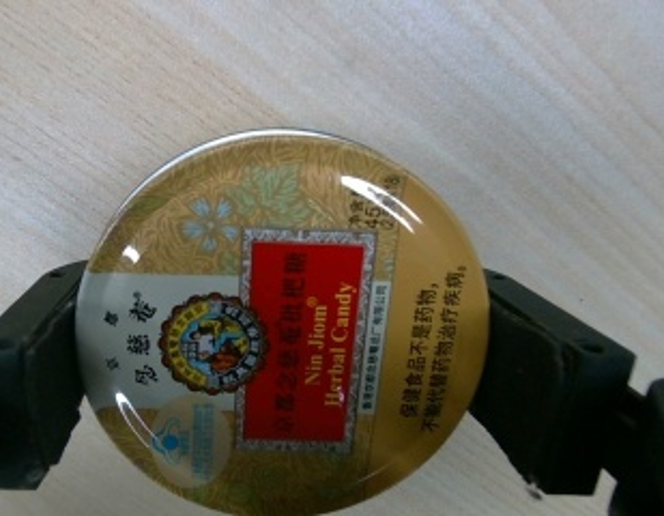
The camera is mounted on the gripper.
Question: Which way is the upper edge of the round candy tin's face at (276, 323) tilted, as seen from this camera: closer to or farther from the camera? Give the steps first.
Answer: Normal (right, down, forward): x=0.20, y=0.21, z=-0.96
Result: closer

